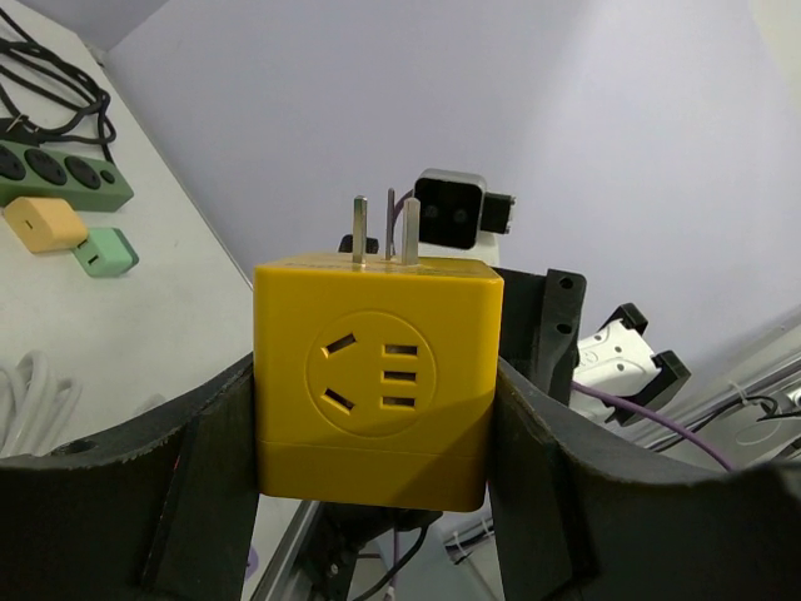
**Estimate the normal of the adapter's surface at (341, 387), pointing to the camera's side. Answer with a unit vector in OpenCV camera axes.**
x=-0.03, y=0.16, z=-0.99

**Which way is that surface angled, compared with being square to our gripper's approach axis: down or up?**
up

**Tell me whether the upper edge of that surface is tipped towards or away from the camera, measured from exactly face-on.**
towards

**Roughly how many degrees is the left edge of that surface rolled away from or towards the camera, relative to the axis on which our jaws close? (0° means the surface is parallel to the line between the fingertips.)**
away by 1°

